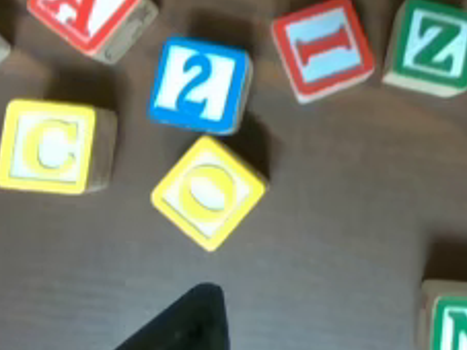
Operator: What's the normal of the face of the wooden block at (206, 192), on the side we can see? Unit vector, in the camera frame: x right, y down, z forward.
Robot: (-0.10, 0.05, -0.99)
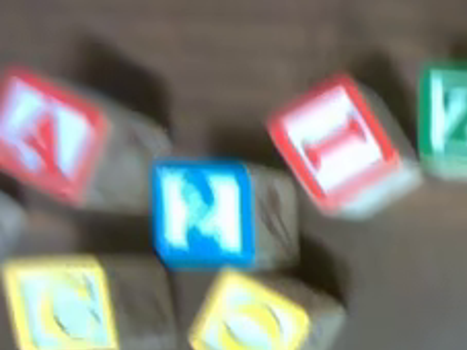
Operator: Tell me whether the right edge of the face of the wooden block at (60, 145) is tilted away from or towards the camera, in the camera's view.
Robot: Towards
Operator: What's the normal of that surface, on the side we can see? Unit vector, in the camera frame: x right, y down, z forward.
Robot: (-0.47, -0.08, -0.88)
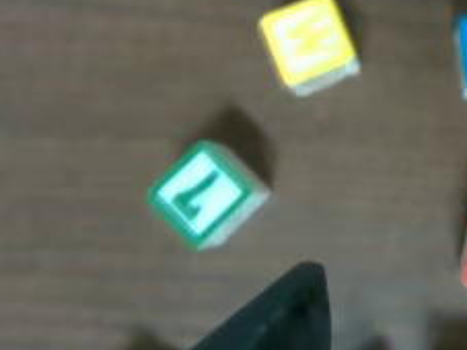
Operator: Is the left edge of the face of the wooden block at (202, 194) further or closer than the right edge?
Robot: Further
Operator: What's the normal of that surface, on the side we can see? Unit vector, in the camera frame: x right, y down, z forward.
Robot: (-0.25, -0.06, -0.97)
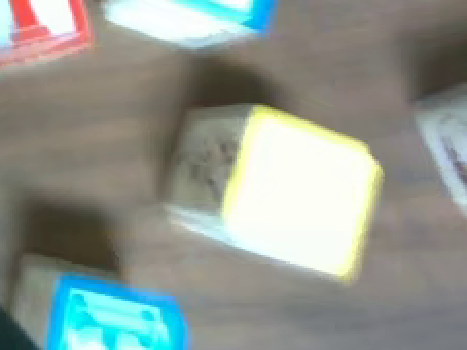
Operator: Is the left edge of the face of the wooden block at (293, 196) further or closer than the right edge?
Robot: Closer
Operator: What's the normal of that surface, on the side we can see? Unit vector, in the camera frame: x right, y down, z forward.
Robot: (0.51, 0.01, -0.86)
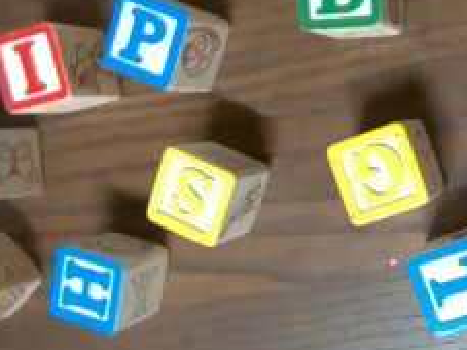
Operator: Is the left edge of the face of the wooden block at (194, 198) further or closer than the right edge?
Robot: Further
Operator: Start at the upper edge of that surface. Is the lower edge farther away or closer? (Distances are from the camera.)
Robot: Farther away
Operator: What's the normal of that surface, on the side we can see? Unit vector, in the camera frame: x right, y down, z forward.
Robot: (-0.49, 0.11, -0.87)
